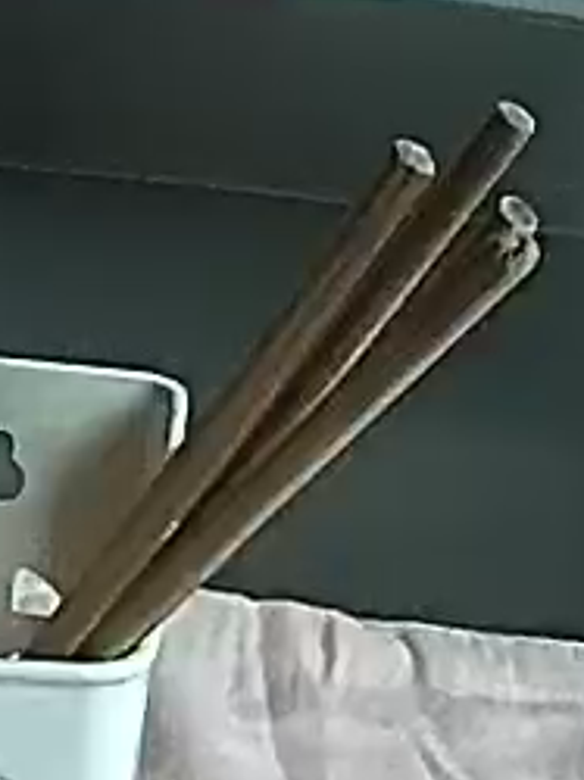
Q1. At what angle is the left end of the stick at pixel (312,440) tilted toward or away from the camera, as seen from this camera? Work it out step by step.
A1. Ends: left (81,659); right (537,219)
Axis, right to left (right, down, forward): x=-0.58, y=0.57, z=0.58
Result: 37 deg away from the camera

